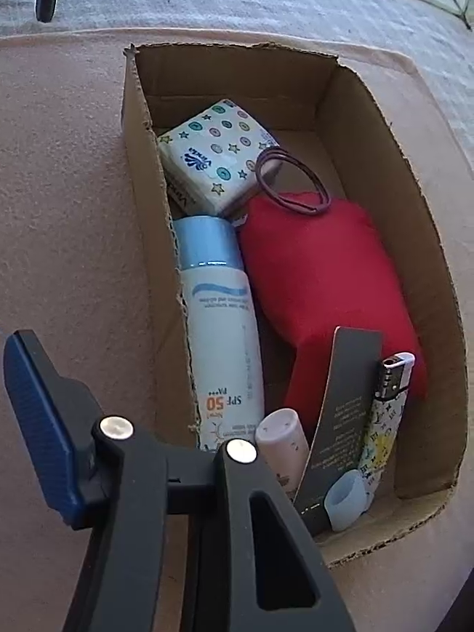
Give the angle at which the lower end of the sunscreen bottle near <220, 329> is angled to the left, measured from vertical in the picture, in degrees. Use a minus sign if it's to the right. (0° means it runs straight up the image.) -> -7
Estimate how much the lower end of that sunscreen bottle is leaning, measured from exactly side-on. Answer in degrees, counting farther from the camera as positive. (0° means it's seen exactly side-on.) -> -20
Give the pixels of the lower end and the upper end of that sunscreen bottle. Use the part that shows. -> <228, 447> and <199, 212>
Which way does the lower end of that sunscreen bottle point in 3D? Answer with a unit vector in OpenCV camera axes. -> x=0.19, y=0.92, z=-0.34
